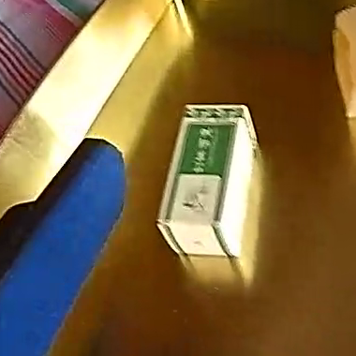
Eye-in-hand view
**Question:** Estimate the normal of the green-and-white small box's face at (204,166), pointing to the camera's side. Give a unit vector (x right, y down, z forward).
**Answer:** x=-0.28, y=-0.56, z=-0.78

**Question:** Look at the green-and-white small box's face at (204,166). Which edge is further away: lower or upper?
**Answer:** The upper edge.

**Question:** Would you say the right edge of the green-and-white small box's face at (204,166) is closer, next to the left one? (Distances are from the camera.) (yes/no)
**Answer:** Yes.

